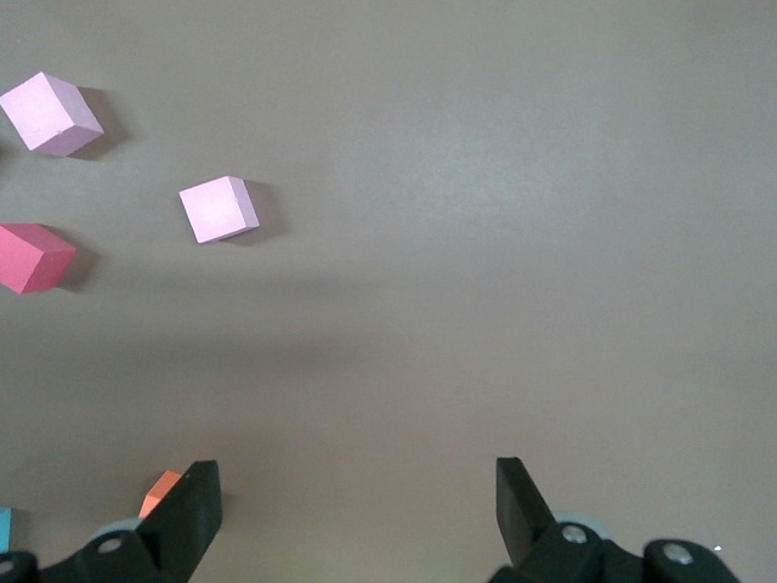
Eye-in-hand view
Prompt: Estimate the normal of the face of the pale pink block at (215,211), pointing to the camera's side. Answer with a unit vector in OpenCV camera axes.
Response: x=-0.02, y=0.15, z=-0.99

